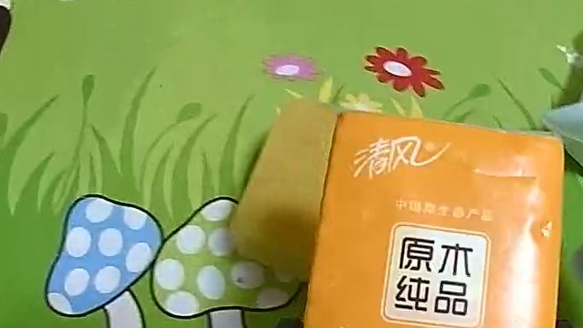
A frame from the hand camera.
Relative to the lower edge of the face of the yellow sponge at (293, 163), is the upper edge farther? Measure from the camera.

Yes

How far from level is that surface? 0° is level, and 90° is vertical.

3 degrees

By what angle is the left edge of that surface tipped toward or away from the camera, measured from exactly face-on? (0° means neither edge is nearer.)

Toward by 4 degrees

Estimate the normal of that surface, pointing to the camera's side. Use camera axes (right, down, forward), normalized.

(0.05, -0.55, -0.83)

